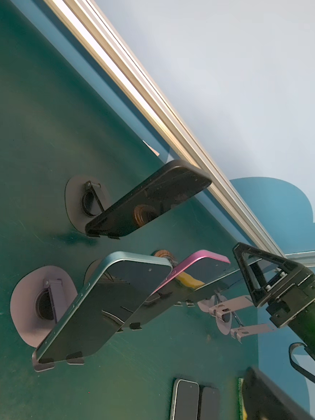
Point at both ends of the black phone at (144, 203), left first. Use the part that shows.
(88, 238) and (205, 165)

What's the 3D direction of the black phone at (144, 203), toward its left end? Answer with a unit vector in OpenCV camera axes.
[-0.79, 0.42, 0.45]

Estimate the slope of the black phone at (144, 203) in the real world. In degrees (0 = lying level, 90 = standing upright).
77 degrees

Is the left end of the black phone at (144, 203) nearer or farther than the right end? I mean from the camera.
farther

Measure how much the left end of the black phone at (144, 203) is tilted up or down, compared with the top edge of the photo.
down by 32 degrees

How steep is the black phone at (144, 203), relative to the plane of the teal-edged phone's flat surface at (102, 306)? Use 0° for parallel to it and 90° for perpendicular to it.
22 degrees

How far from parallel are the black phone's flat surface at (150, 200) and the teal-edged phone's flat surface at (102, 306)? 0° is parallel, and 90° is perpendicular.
23 degrees

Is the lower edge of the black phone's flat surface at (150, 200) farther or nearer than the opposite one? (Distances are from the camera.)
farther

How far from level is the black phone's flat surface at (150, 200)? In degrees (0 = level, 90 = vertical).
77 degrees

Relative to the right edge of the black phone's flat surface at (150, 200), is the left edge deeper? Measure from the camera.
no

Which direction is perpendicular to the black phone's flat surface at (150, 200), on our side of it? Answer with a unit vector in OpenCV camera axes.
[0.24, 0.88, -0.41]

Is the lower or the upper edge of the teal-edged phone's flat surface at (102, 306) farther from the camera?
lower

